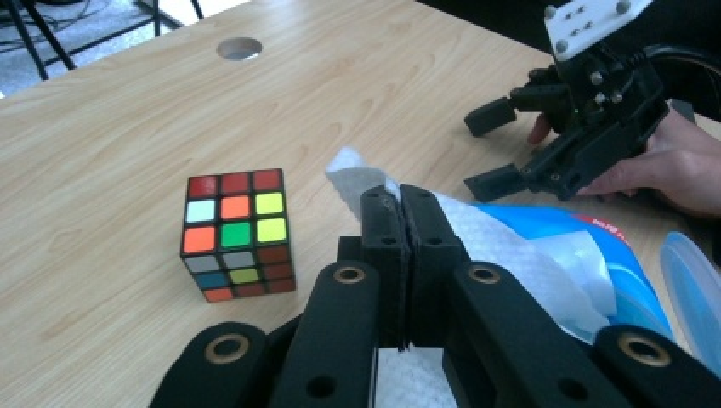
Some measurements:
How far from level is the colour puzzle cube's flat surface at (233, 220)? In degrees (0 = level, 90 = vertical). 0°
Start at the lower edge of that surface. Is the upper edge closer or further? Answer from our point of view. further
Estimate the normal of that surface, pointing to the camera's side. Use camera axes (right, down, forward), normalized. x=0.06, y=-0.61, z=-0.79
